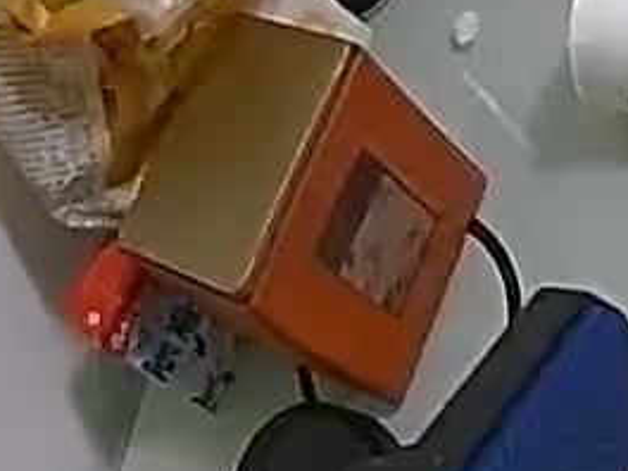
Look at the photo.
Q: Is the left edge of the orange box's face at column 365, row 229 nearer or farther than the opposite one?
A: nearer
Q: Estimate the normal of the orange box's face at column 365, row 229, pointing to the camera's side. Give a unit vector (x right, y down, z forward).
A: (0.72, 0.23, -0.66)
